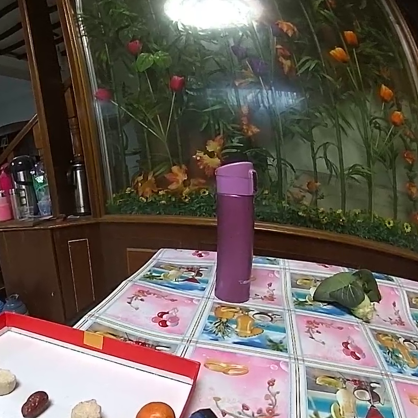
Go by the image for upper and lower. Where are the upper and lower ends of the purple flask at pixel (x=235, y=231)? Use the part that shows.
(x=233, y=160) and (x=230, y=302)
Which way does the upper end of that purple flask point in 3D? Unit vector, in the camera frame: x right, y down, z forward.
x=0.01, y=-0.99, z=-0.14
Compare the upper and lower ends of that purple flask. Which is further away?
the lower end
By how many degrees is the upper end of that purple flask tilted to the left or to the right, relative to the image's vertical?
1 degree to the right
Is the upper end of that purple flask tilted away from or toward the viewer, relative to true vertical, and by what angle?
1 degree toward the viewer
